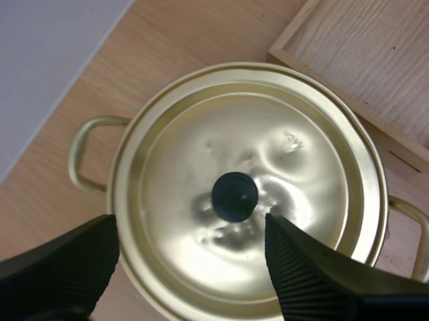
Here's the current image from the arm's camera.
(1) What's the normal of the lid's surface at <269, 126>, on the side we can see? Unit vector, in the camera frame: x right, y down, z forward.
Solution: [-0.18, -0.07, -0.98]
